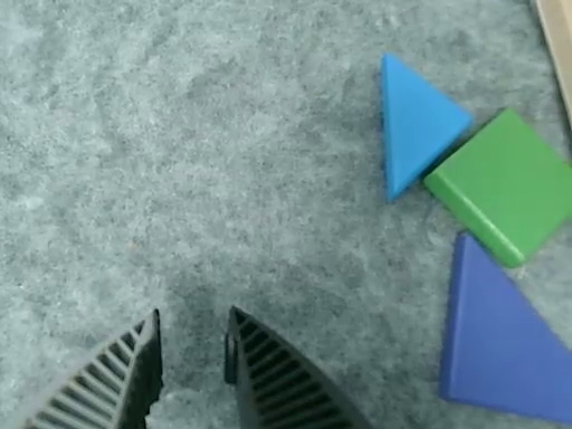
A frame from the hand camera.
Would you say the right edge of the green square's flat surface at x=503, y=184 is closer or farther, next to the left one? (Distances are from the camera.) farther
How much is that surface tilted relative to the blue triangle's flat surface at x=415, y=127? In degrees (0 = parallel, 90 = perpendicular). 7°
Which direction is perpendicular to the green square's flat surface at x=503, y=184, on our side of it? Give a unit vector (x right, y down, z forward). [0.14, -0.36, -0.92]
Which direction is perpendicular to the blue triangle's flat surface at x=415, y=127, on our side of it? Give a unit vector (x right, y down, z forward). [0.03, -0.33, -0.94]
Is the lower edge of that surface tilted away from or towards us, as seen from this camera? towards
